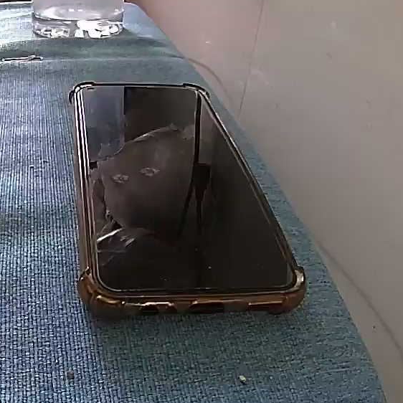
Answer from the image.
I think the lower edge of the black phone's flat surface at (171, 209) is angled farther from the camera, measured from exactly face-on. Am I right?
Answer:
No
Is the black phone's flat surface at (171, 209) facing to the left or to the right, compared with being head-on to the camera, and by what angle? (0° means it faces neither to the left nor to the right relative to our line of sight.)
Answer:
10° right
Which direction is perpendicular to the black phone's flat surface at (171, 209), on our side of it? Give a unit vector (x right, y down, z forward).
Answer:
(0.16, -0.77, -0.62)
